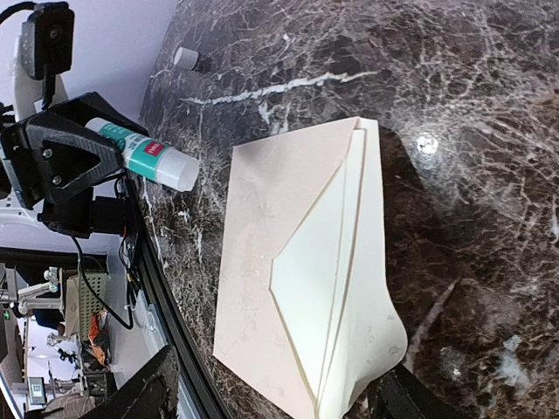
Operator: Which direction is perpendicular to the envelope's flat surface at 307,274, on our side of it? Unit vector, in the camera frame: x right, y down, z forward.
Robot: (-0.75, -0.10, -0.65)
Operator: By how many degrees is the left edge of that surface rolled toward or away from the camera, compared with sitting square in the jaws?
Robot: Away by 50°
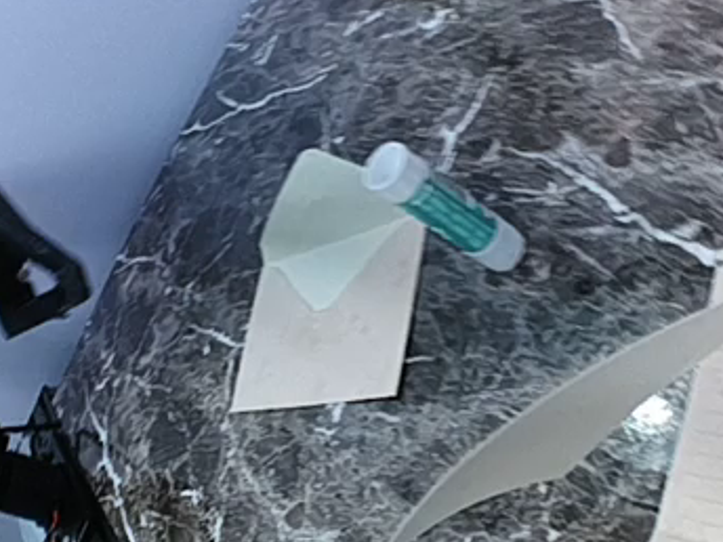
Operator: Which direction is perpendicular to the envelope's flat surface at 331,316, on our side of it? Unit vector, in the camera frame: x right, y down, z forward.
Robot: (-0.72, -0.40, -0.57)
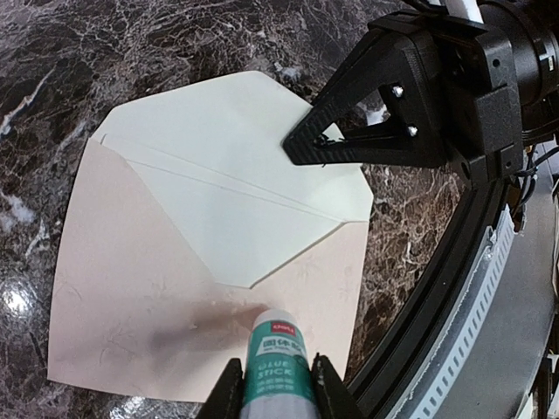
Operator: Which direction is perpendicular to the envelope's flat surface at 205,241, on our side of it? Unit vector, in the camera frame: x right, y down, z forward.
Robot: (0.46, -0.10, -0.88)
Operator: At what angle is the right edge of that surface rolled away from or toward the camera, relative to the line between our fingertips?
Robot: Away by 27°
